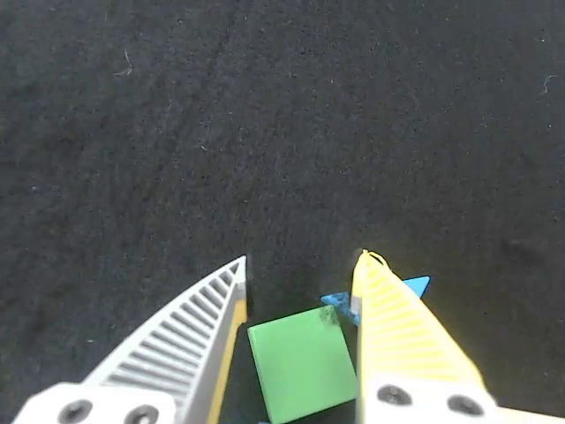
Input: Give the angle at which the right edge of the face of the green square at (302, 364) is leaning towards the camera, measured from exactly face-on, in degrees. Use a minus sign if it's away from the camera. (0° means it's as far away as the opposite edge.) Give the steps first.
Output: Normal (right, down, forward): x=0.17, y=-0.35, z=-0.92
Result: -12
